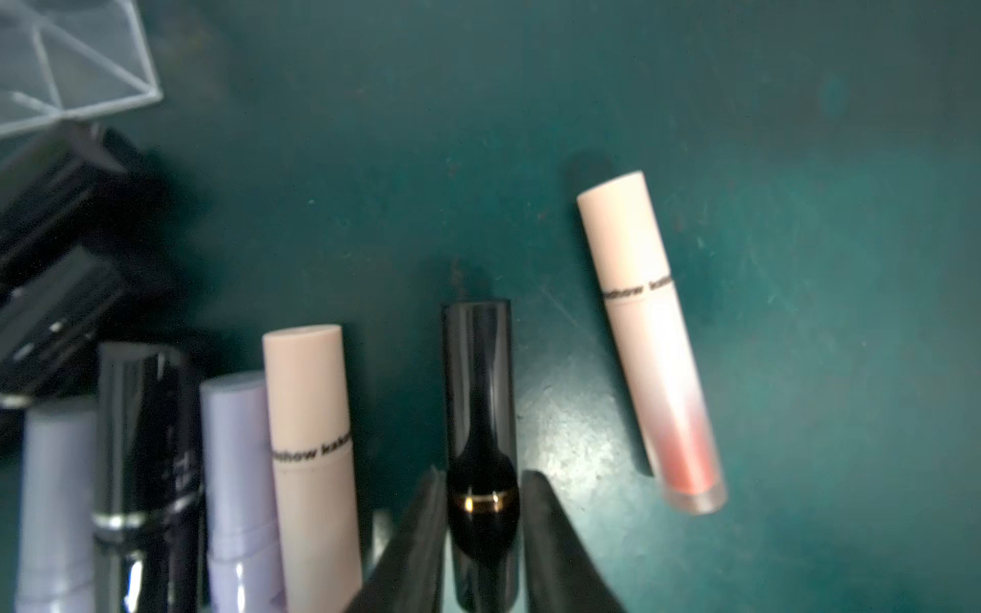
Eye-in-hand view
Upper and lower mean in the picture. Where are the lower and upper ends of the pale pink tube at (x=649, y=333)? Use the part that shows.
(x=699, y=514) and (x=606, y=181)

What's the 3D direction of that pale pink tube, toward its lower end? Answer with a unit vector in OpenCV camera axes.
x=0.31, y=0.95, z=0.09

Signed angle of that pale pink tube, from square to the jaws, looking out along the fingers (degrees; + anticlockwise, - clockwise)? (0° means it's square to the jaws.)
19

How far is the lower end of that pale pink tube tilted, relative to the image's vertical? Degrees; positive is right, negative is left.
15

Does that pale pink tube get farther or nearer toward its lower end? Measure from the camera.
farther

